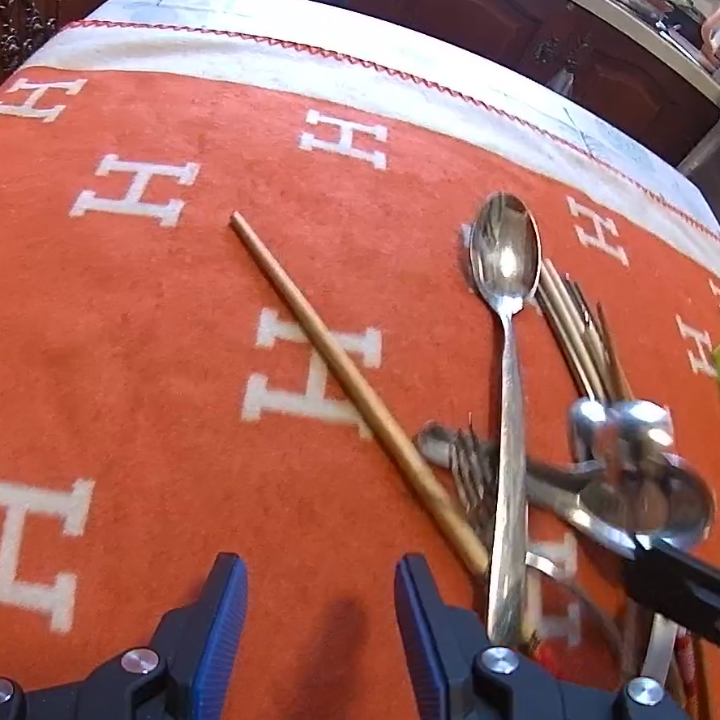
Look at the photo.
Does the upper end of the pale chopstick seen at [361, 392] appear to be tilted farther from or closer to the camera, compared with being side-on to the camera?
farther
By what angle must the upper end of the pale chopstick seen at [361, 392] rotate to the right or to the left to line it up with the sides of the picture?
turn it 35° right
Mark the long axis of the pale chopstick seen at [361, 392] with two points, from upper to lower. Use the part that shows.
[230, 215] and [485, 574]
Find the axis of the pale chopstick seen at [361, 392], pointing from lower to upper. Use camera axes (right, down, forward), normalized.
x=-0.57, y=-0.78, z=0.25
